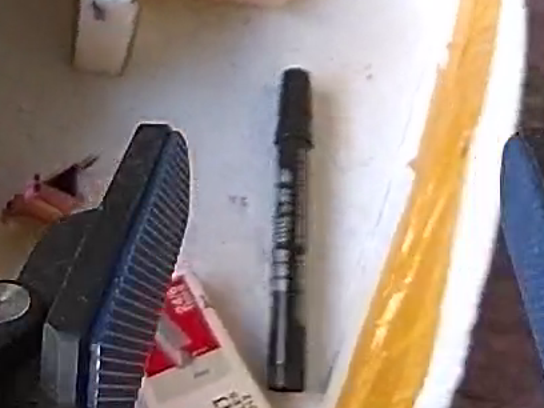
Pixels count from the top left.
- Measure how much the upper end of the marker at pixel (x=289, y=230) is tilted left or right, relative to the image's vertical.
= 2 degrees right
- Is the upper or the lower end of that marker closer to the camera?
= the lower end
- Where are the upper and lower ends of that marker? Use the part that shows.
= (x=296, y=68) and (x=284, y=391)
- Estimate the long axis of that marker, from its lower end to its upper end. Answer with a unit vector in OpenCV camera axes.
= x=0.05, y=-0.93, z=0.36
